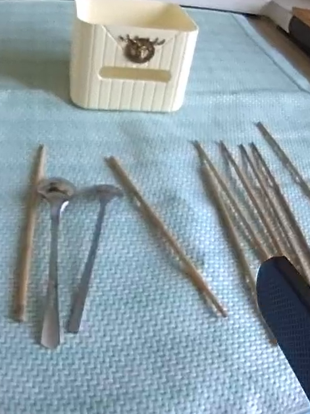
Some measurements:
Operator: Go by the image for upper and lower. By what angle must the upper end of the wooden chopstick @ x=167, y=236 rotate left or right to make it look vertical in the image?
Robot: Turn it right by 36°
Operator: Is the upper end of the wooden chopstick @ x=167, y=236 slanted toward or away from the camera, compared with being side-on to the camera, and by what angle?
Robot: Away from the camera by 33°
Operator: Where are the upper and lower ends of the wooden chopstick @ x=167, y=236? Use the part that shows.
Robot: x=108, y=156 and x=225, y=316
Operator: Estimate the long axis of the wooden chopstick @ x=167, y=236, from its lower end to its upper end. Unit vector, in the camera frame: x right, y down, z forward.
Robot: [-0.50, -0.65, 0.57]
